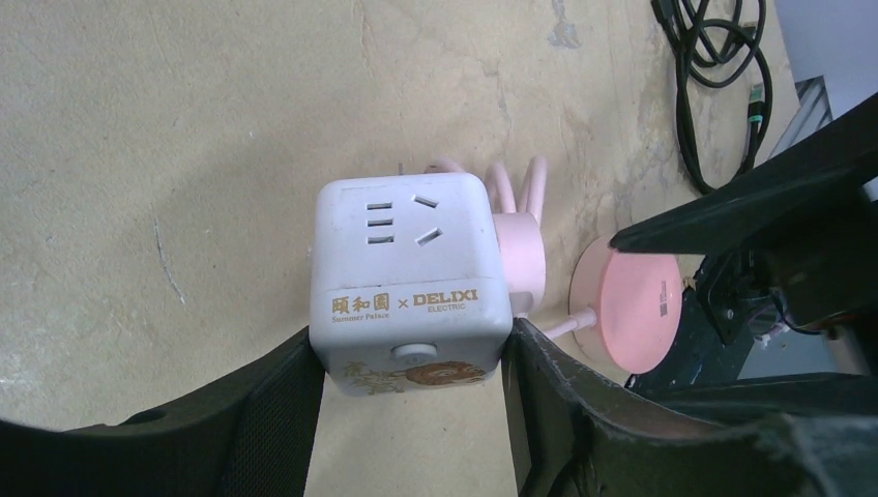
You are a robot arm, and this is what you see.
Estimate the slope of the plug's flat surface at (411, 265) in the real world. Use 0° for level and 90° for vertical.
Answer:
44 deg.
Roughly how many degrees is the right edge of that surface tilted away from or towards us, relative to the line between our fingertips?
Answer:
Away by 1 deg.
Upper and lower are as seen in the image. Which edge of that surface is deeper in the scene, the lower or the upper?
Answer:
Upper.
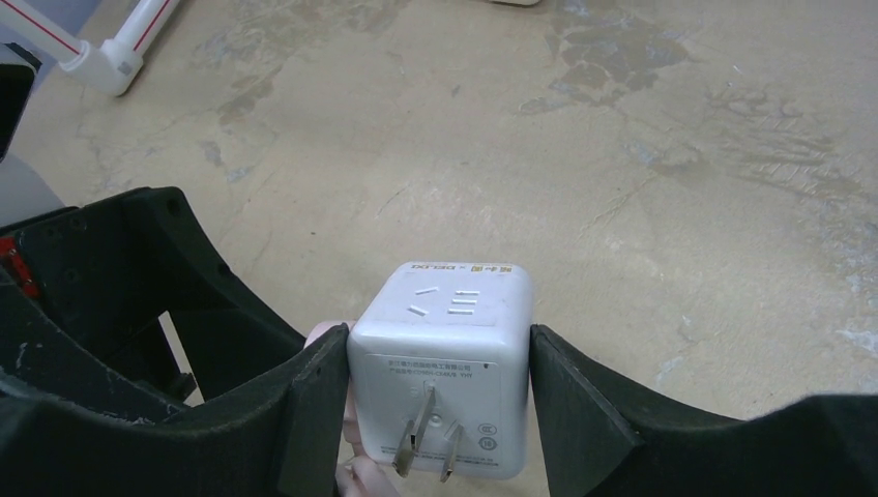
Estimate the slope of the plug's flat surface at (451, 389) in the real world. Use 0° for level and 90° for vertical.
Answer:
38 deg.
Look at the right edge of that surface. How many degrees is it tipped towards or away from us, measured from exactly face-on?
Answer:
Towards by 11 deg.
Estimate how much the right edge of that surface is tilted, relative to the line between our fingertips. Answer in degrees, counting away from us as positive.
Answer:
-10
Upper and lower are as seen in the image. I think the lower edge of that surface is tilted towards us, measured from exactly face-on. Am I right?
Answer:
No.
